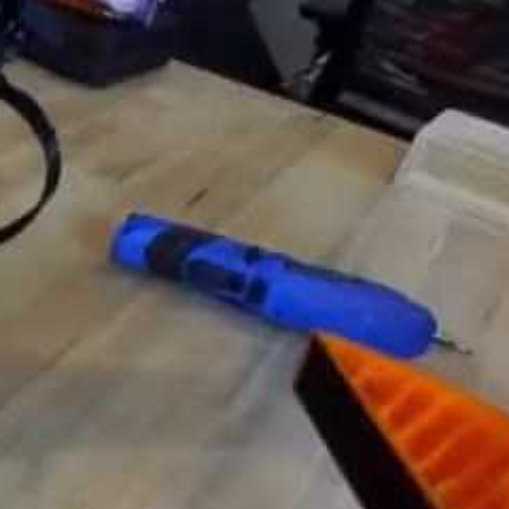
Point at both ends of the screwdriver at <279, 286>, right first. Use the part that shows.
<471, 350> and <115, 233>
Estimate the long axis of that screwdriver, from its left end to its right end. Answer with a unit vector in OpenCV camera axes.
(0.94, 0.33, -0.02)
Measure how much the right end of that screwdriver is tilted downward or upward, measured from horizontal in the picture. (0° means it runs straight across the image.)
Downward by 18 deg.
